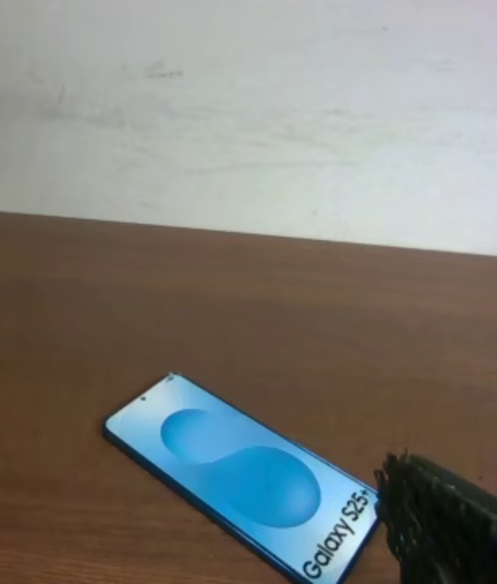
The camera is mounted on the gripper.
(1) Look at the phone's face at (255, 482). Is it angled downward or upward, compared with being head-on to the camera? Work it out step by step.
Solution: Normal (right, down, forward): x=0.12, y=-0.85, z=-0.51
Result: up
